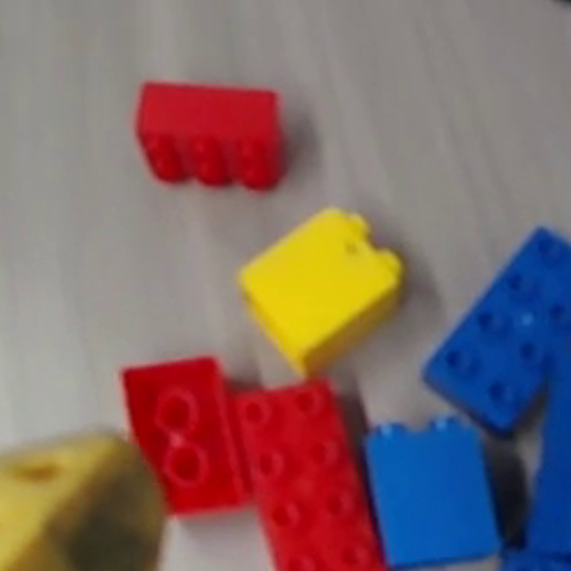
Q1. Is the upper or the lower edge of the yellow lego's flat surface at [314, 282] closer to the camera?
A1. lower

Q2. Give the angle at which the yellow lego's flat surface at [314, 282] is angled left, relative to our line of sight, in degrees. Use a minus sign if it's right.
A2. 2

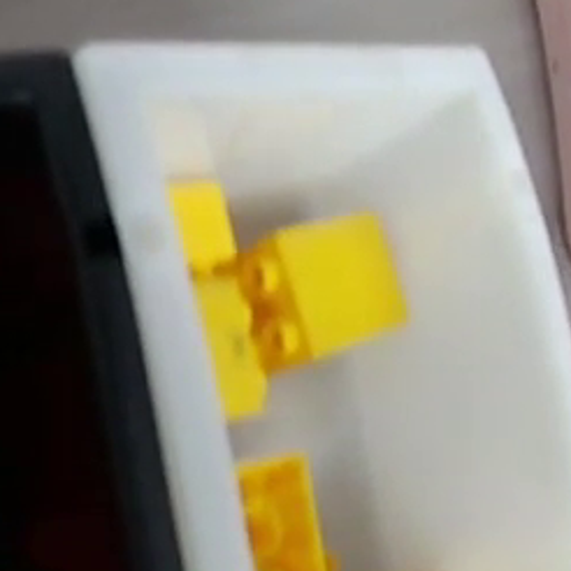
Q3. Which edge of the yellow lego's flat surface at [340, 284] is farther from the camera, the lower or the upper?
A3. upper

